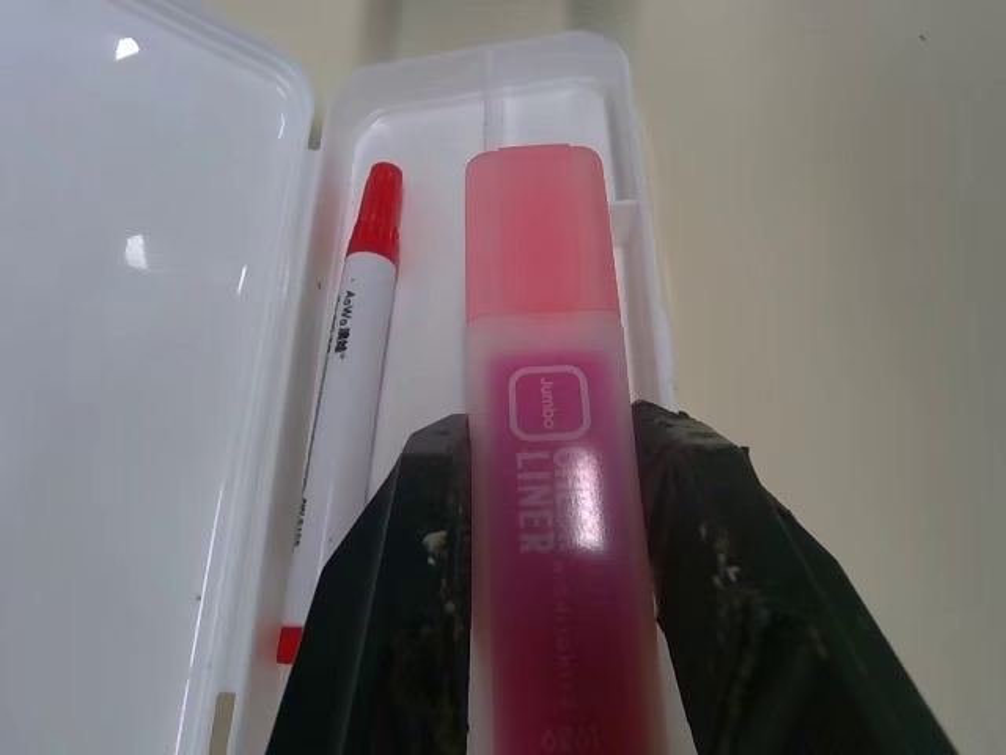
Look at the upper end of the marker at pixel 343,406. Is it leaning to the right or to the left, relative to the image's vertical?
to the right
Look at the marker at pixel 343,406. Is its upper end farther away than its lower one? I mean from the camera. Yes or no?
yes
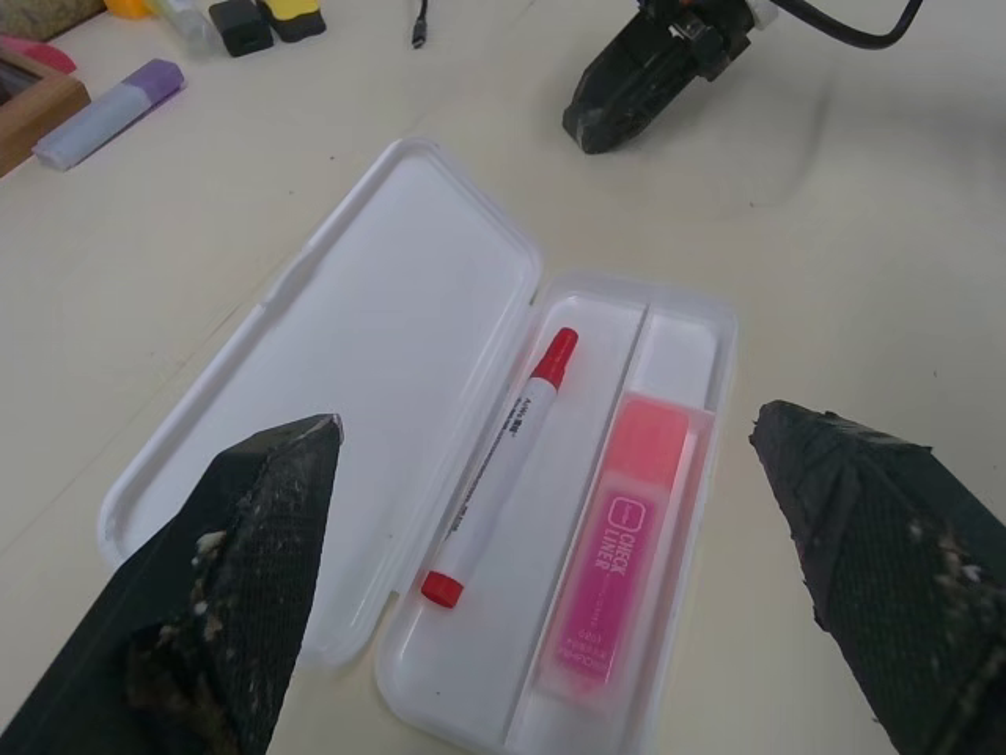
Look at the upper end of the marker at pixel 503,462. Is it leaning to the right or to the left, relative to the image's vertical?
to the right
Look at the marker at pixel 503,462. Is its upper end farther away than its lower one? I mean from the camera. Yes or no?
yes
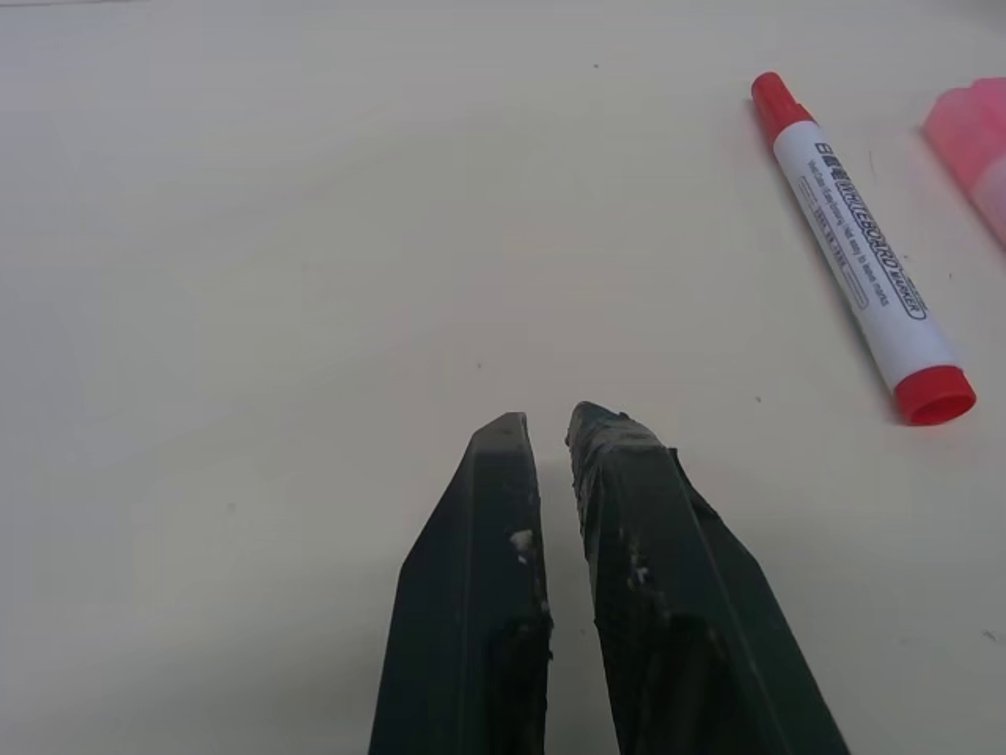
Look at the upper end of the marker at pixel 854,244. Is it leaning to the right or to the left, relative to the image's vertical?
to the left
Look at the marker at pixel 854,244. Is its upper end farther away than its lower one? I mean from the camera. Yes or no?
yes
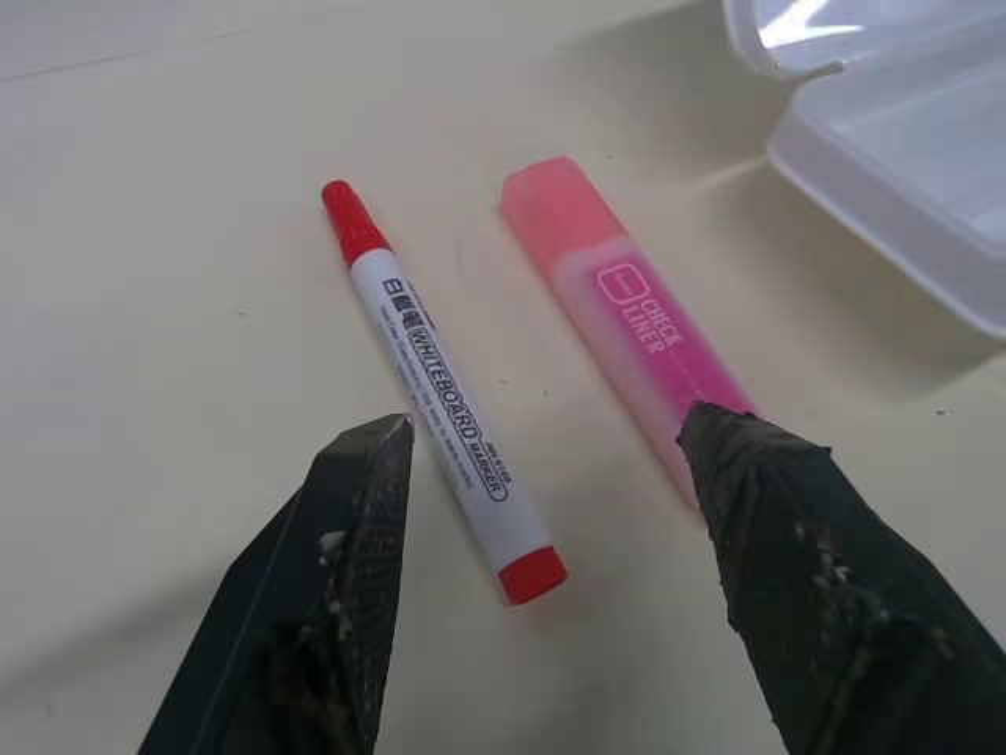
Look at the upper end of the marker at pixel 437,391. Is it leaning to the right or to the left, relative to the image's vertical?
to the left
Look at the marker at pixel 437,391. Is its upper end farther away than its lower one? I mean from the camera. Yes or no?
yes
